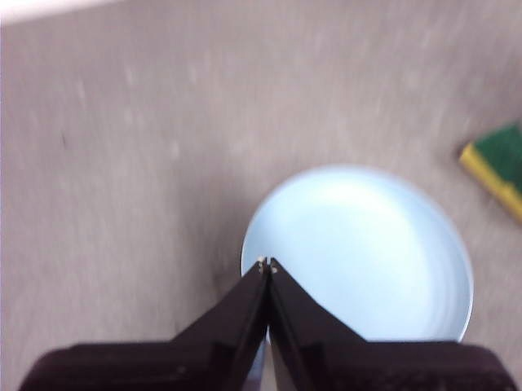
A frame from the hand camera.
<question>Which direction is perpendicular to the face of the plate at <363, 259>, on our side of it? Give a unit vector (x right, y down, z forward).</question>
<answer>[-0.02, -0.53, -0.85]</answer>
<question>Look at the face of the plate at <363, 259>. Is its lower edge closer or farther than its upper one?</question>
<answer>Closer.</answer>
